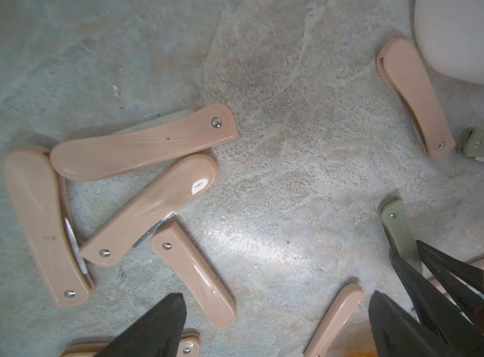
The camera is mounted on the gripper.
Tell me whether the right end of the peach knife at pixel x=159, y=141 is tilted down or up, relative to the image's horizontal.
Up

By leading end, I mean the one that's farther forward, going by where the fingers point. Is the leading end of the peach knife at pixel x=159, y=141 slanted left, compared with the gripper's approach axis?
No

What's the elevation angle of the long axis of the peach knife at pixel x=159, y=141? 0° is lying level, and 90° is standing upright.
2 degrees

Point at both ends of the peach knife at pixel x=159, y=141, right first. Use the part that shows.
x=234, y=119 and x=56, y=171

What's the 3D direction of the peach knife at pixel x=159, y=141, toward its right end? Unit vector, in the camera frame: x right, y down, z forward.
x=0.95, y=-0.31, z=0.01

